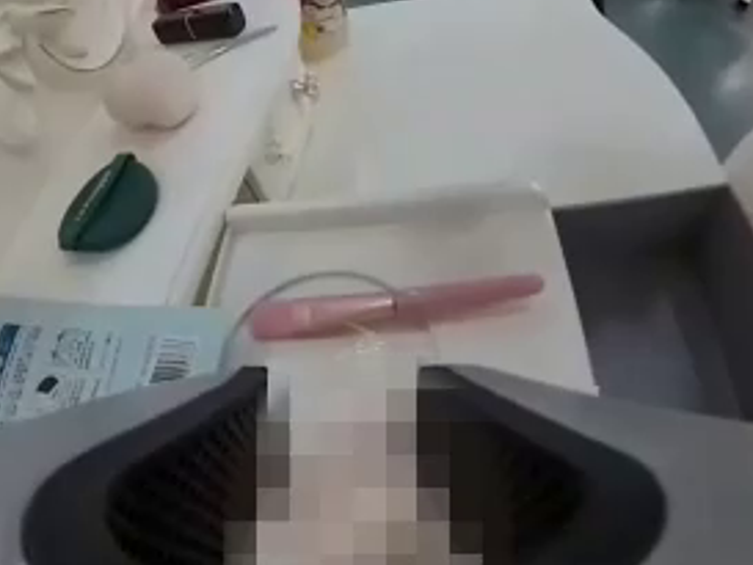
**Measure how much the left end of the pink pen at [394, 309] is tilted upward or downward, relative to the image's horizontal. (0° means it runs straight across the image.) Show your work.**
Ends: left [247, 323]; right [543, 285]
Result: 7° down.

